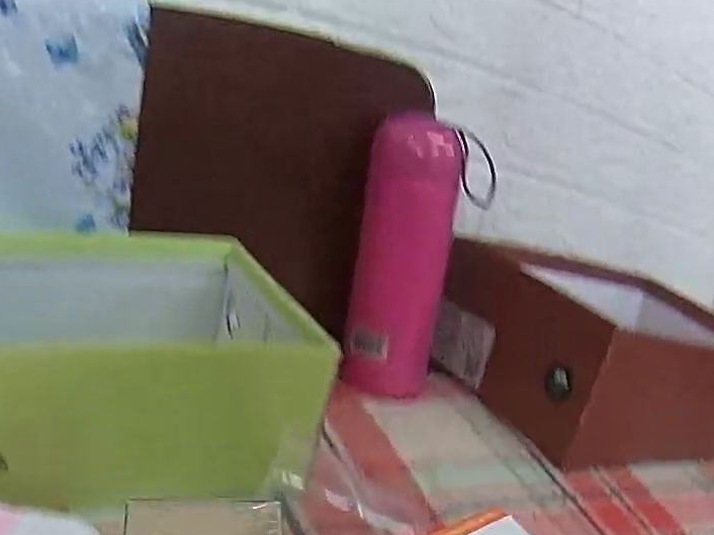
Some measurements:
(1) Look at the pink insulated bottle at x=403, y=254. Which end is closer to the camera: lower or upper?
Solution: upper
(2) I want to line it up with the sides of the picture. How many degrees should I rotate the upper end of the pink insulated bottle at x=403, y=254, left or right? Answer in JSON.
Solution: {"turn": "left", "degrees": 8}
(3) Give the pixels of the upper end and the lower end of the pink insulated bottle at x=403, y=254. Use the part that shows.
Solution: x=421, y=113 and x=380, y=395
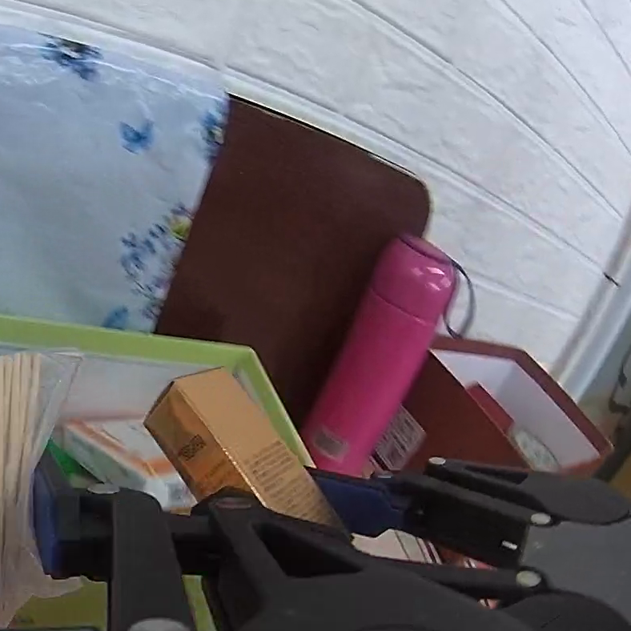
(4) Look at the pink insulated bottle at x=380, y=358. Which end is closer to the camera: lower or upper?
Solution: upper
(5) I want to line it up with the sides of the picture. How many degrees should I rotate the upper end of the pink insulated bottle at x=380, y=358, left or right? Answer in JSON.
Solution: {"turn": "left", "degrees": 27}
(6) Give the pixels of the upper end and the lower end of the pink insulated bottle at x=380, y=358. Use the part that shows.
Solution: x=431, y=244 and x=318, y=467
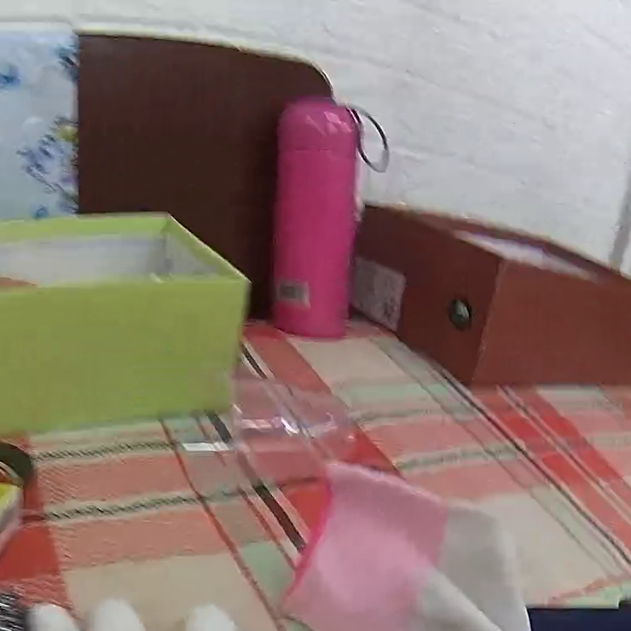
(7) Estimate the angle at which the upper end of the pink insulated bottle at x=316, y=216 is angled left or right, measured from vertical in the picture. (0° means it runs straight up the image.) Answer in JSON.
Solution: {"direction": "right", "degrees": 4}
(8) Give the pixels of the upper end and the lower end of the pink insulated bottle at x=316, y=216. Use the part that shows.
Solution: x=323, y=98 and x=305, y=336
